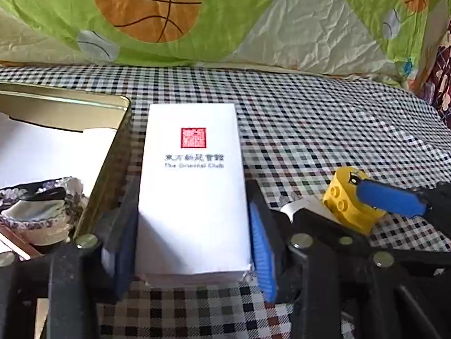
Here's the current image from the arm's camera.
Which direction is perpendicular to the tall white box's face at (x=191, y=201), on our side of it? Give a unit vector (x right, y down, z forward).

x=0.09, y=-0.47, z=-0.88

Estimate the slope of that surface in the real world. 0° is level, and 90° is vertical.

21 degrees

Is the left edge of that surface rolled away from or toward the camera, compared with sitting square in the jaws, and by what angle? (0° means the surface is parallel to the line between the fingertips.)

1 degree away from the camera

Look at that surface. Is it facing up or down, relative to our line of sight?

up

